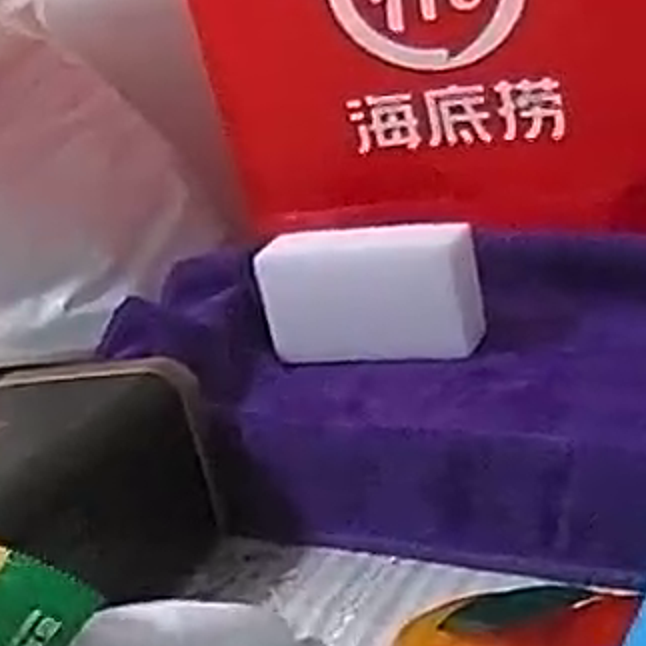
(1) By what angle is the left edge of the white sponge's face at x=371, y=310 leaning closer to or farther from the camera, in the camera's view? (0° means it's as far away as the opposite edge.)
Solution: 20° farther.
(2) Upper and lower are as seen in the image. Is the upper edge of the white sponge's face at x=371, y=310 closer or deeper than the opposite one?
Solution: Closer.
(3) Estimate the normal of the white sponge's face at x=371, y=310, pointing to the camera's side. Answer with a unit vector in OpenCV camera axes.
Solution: x=-0.34, y=0.35, z=-0.87
